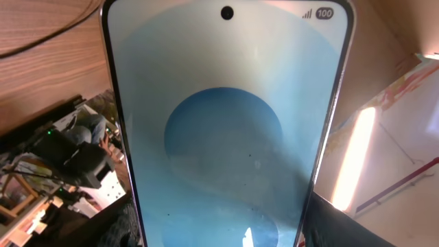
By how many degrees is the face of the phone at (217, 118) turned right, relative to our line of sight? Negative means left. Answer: -1
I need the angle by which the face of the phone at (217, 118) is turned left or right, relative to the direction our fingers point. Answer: 0 degrees
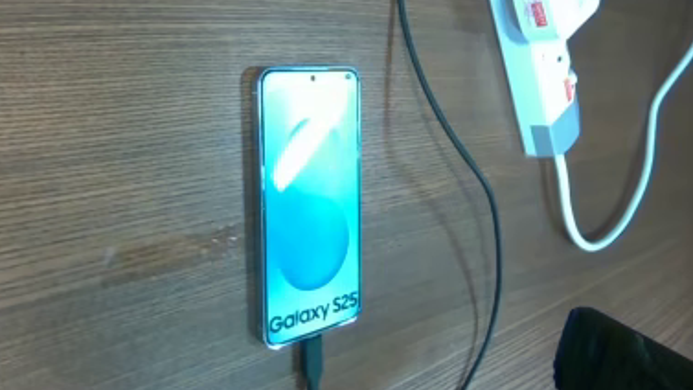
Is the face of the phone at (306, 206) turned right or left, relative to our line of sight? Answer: right
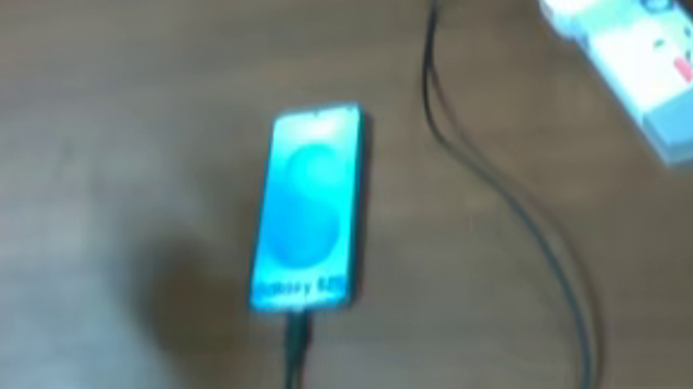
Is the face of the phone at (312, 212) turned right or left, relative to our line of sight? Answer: left
